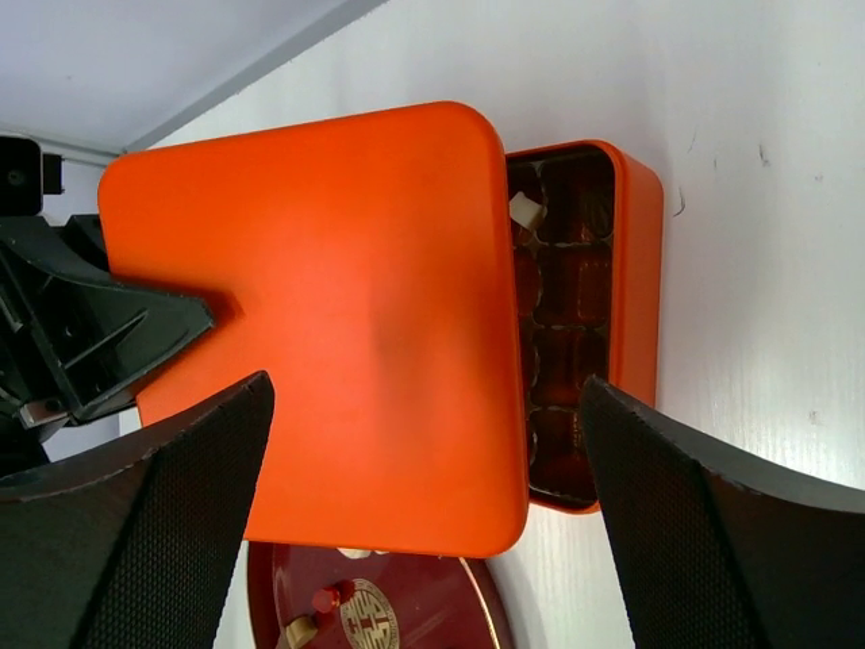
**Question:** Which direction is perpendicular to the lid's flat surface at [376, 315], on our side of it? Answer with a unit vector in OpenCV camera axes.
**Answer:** [-0.28, 0.18, -0.94]

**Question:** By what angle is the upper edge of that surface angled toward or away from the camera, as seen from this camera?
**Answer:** toward by 10°

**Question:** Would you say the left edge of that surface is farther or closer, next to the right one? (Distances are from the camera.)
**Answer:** farther

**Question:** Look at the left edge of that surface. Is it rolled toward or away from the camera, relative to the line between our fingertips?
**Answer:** away

